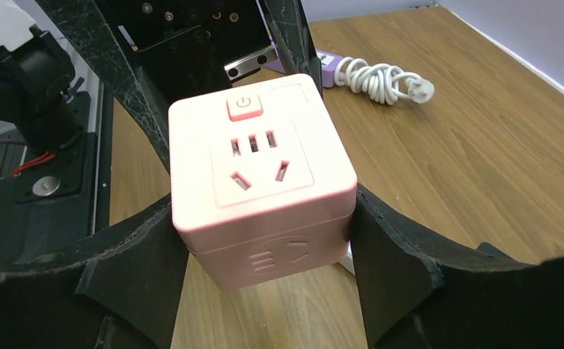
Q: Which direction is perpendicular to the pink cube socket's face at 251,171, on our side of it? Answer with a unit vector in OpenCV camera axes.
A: (-0.03, -0.53, -0.85)
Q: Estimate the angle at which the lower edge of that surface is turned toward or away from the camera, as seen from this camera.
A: Toward the camera by 33 degrees.
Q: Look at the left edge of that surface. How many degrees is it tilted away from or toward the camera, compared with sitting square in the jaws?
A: Away from the camera by 1 degree.
